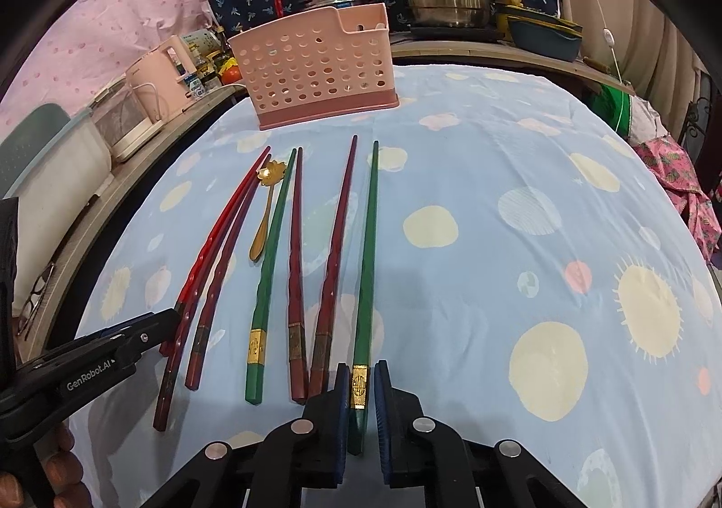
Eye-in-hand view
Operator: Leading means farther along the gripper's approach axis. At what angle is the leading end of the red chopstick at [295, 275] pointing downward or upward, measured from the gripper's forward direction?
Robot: up by 43°
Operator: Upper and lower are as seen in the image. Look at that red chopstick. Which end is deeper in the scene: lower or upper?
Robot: upper
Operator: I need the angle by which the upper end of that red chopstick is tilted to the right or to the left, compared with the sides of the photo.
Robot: 0°
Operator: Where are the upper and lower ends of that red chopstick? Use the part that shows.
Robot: [300, 147] and [300, 403]
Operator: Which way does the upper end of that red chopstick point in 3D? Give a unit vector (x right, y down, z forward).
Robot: (-0.14, -0.74, 0.66)
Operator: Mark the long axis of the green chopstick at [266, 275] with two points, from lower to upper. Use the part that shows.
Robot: [253, 404] and [295, 148]
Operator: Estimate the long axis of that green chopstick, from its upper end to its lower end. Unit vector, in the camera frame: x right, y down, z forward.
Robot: (0.06, 0.75, -0.65)
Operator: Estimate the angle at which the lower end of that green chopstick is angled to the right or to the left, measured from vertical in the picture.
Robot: left by 9°
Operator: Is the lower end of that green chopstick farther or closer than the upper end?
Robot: closer
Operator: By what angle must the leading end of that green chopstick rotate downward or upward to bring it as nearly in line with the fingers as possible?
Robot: turn it down by 44°
